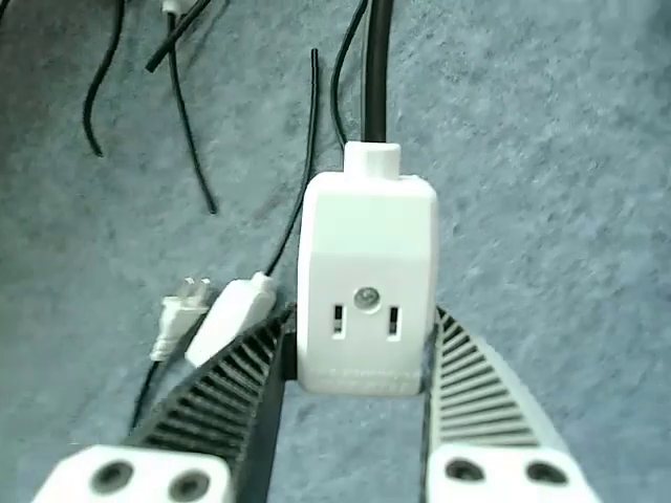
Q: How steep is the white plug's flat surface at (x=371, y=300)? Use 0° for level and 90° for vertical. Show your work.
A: Normal (right, down, forward): [-0.07, 0.14, -0.99]
Up: [-0.31, -0.13, -0.94]
Result: 21 degrees
